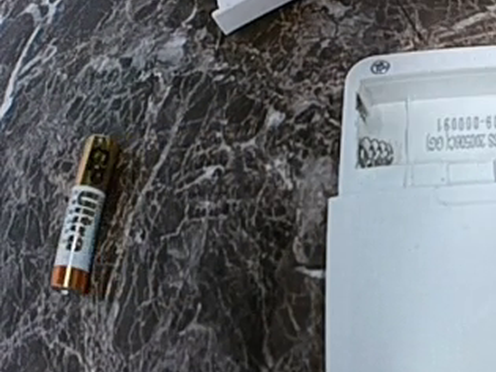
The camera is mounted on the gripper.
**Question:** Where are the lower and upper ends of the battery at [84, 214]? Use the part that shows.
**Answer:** [67, 293] and [106, 135]

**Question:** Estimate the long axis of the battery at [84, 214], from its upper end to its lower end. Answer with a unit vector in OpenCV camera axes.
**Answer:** (-0.17, 0.91, -0.39)

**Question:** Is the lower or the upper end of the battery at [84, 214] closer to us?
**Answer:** the lower end

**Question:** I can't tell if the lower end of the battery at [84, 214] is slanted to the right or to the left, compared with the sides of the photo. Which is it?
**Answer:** to the left

